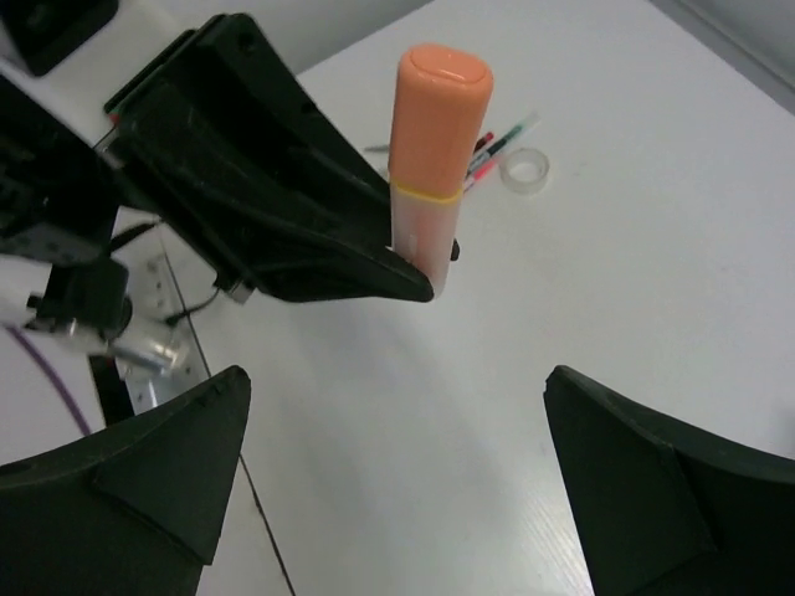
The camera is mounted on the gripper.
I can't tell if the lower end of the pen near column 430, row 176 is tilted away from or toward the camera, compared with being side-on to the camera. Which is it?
away from the camera
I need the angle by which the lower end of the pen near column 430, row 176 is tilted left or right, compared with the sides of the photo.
3° left
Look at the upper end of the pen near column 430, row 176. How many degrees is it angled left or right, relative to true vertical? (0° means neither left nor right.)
9° right
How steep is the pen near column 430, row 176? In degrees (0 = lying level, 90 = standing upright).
80°
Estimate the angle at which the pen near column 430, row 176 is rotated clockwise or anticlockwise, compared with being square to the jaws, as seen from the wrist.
0°
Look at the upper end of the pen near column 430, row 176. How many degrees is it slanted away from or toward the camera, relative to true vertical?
3° away from the camera
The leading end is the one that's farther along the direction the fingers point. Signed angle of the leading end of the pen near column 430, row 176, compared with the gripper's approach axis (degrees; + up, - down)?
-74
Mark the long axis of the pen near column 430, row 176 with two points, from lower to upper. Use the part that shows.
column 422, row 293 and column 437, row 44
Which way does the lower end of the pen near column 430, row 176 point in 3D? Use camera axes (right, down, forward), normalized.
(0.02, 0.45, 0.89)
